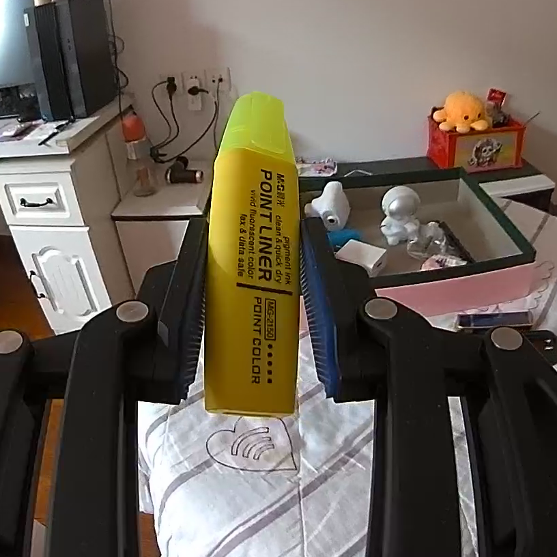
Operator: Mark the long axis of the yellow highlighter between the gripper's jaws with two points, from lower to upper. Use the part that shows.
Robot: (249, 415) and (259, 92)
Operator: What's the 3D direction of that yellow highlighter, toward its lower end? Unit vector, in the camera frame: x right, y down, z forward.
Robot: (-0.01, 0.97, -0.24)
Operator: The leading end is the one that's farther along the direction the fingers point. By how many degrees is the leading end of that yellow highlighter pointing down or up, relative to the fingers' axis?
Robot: up by 40 degrees
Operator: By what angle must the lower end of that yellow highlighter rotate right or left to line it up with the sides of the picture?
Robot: turn it right by 2 degrees
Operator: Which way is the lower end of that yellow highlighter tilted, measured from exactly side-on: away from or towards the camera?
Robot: towards the camera
